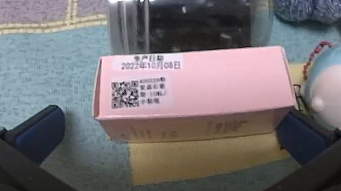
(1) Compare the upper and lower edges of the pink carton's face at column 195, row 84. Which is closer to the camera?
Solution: Lower
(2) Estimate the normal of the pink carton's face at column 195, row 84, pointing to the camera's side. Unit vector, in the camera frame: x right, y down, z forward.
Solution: (-0.03, -0.32, -0.95)
